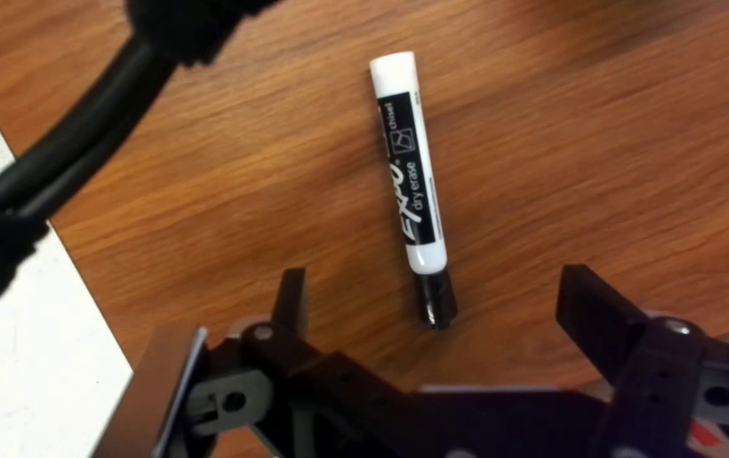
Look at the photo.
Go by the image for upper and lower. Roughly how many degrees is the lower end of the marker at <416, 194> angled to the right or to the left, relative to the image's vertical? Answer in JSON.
{"direction": "right", "degrees": 10}
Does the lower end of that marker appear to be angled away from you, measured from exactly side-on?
yep
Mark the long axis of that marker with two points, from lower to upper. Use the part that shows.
<440, 329> and <392, 53>
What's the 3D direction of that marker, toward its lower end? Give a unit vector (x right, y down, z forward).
[0.20, 0.95, 0.24]
